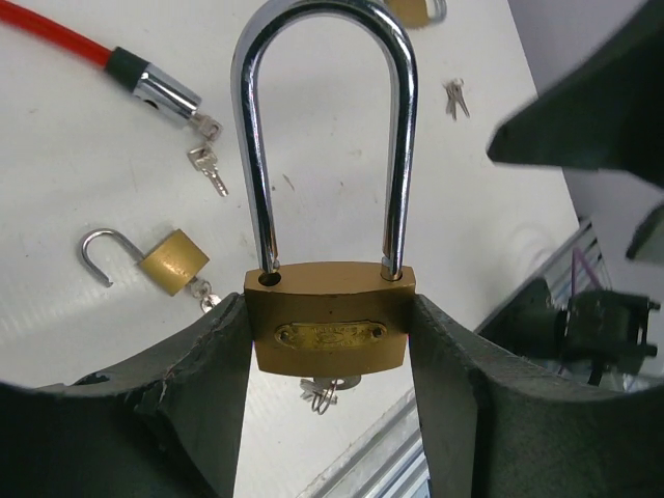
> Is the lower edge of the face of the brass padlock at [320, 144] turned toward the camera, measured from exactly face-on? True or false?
true
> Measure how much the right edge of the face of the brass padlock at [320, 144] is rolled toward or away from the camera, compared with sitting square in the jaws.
away by 36°
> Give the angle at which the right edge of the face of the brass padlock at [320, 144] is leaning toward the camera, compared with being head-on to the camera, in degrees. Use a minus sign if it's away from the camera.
-35
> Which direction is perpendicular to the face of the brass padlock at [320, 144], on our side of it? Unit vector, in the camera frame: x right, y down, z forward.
(0.57, -0.11, -0.81)
